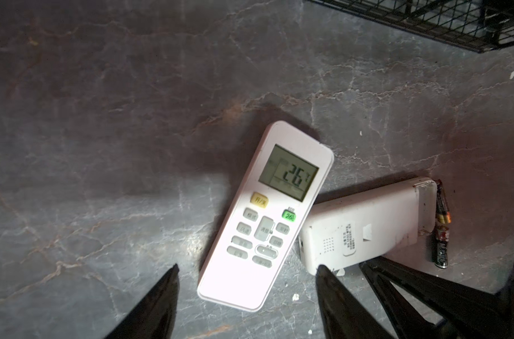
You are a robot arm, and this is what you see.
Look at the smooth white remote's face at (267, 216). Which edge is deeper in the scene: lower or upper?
Lower

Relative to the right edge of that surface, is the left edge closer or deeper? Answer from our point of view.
Closer

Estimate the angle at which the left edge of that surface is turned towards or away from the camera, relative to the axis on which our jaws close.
13 degrees towards

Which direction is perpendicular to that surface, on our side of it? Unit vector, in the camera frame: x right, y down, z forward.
[0.28, 0.20, -0.94]

